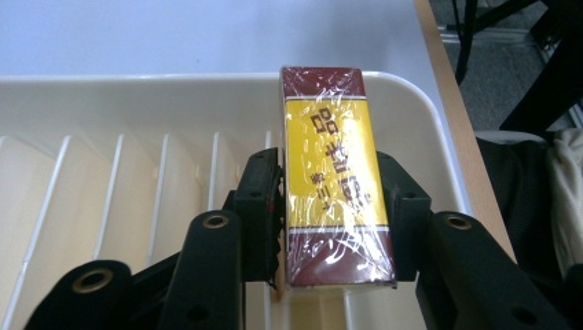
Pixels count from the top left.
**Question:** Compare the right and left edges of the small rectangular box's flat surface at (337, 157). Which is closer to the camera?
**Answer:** Left.

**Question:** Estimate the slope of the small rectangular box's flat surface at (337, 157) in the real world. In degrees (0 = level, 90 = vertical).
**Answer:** 4 degrees.

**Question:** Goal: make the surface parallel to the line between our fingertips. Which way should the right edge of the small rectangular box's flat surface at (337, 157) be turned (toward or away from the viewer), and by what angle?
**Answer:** Turn it 6 degrees toward the viewer.

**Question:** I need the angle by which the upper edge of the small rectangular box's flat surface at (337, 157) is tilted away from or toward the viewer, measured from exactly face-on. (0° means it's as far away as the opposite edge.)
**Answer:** 26 degrees away.

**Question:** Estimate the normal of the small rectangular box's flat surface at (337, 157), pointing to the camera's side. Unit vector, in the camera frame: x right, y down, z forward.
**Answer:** x=0.10, y=-0.40, z=-0.91

